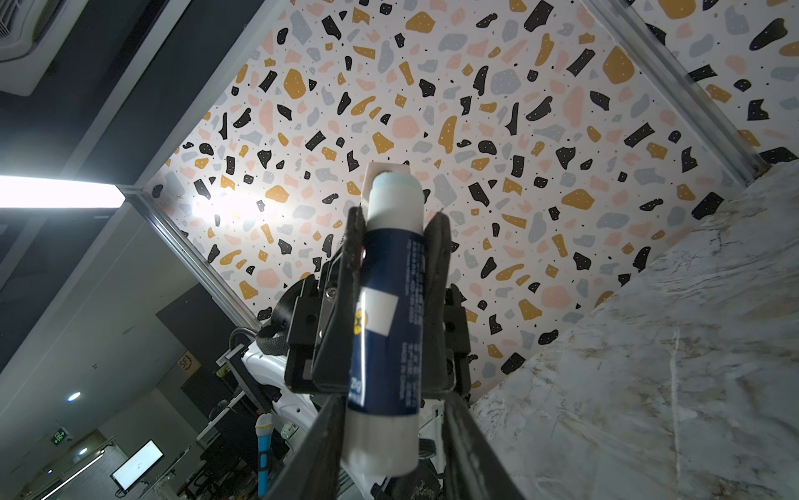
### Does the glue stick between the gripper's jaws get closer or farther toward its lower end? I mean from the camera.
Closer

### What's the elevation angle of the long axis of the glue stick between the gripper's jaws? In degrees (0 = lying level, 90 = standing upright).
39°

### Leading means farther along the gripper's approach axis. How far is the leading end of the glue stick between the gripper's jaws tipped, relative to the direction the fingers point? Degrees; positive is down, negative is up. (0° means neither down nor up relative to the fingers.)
-45

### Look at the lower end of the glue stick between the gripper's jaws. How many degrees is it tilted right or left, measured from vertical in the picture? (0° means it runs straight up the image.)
Left by 5°

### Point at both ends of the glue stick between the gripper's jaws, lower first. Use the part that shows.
(x=375, y=475) and (x=403, y=172)

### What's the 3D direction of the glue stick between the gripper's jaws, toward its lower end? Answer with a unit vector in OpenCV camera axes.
[-0.09, 0.95, -0.31]

